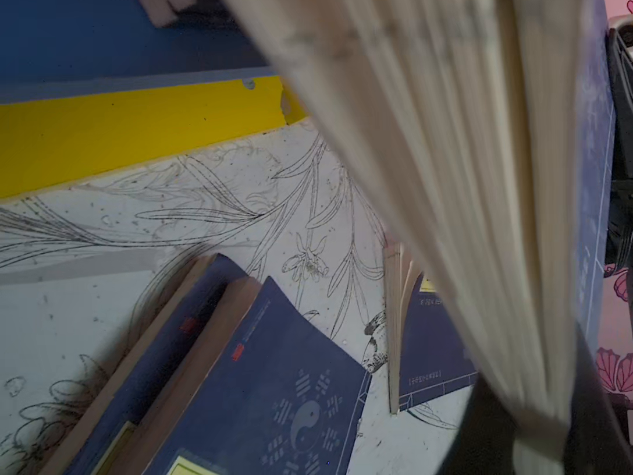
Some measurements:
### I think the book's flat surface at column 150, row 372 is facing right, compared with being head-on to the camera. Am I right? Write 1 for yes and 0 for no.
1

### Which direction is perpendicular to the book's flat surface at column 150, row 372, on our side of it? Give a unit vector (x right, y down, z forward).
x=0.76, y=-0.12, z=-0.64

